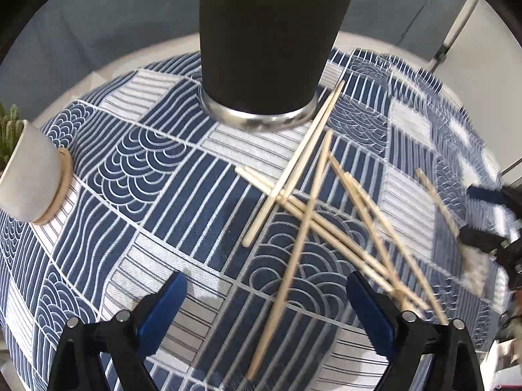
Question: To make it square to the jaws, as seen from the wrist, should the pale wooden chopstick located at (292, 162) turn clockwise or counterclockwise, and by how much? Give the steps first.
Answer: Ends: upper (340, 80); lower (244, 246)
Axis, lower to upper (right, down, forward): (0.47, -0.78, 0.41)
Fingers: (0.01, -0.16, 0.99)
Result: Turn it CCW by 33 degrees

